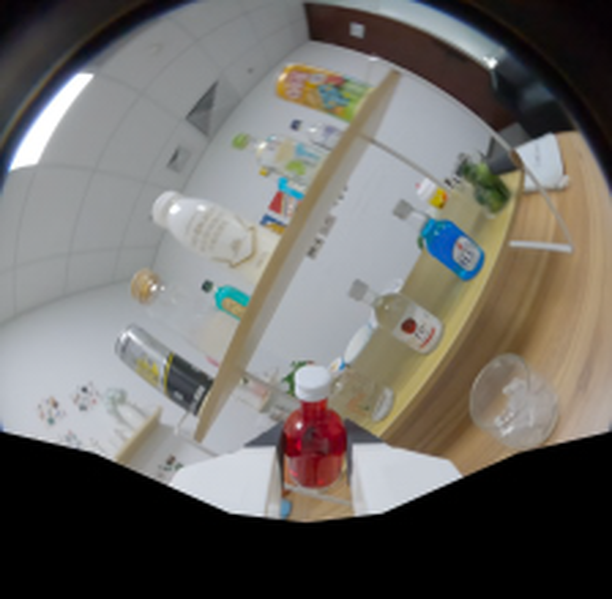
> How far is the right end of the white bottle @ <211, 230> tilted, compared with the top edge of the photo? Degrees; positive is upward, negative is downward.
-25
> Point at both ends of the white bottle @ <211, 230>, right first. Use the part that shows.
<269, 258> and <153, 204>
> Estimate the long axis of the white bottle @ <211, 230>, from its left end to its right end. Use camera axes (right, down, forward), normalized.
[0.89, 0.46, -0.04]
